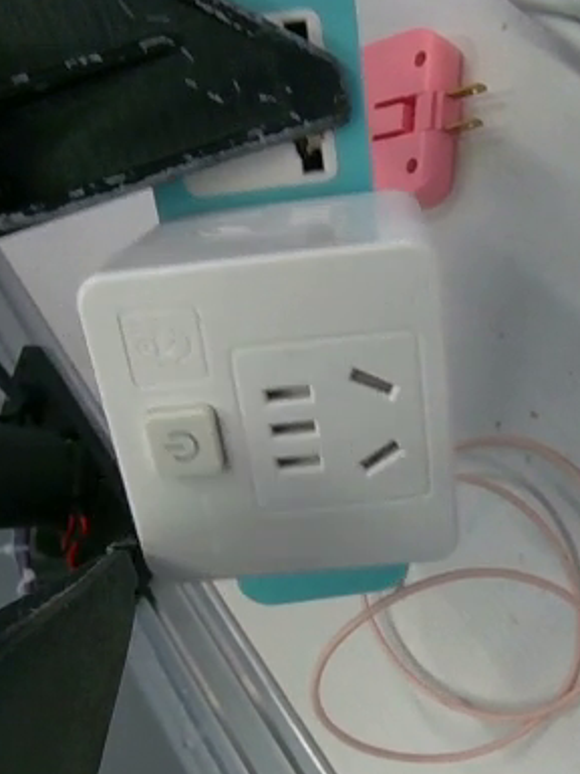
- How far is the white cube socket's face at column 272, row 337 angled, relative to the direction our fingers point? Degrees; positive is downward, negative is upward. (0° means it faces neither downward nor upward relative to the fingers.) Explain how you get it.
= Normal (right, down, forward): (-0.11, 0.30, -0.95)
Fingers: (0.07, -0.69, 0.72)
Result: -26
